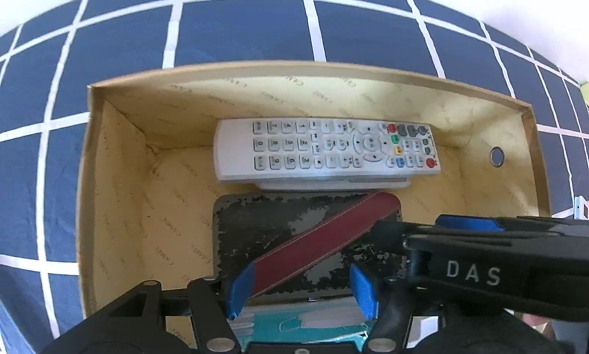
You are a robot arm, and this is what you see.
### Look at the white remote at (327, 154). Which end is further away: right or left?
The right end

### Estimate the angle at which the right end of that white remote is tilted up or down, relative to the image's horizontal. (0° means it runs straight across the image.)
0°

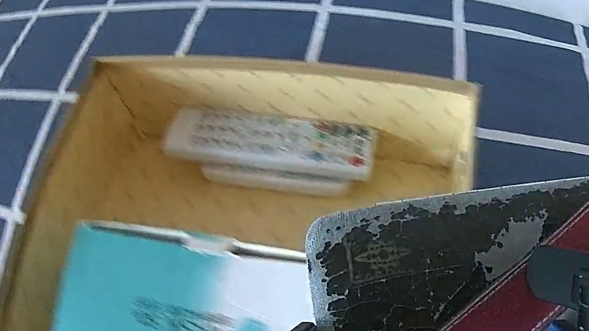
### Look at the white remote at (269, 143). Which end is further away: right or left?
The left end

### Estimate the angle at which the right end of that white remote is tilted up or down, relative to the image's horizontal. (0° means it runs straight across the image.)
Down by 8°

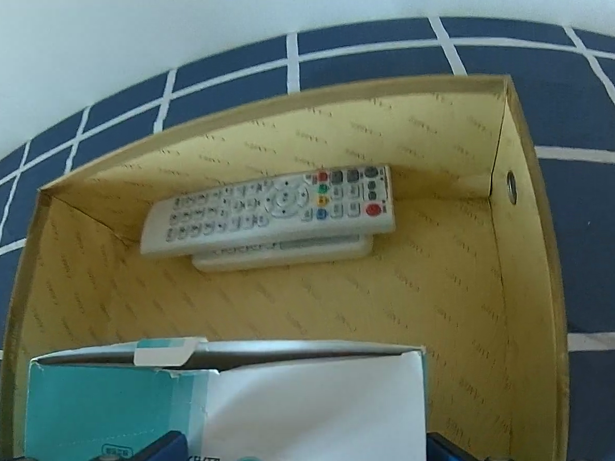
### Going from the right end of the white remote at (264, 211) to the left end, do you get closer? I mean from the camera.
No

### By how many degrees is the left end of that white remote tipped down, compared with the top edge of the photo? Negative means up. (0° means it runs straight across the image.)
9

